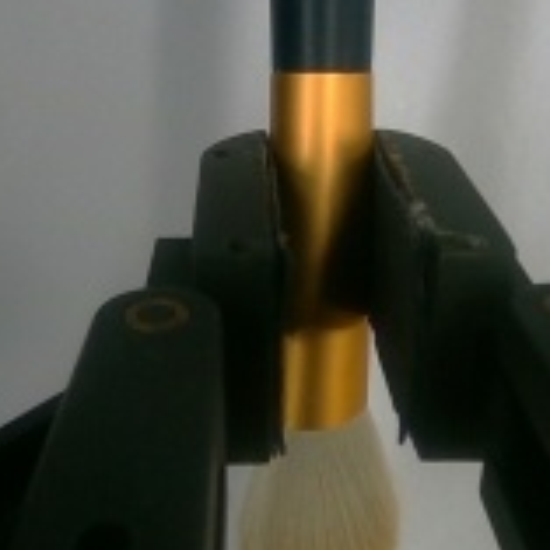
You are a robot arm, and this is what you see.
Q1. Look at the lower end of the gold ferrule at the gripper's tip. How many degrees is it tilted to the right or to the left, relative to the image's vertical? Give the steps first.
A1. Ends: lower [326, 429]; upper [317, 74]
Result: To the right by 1°.

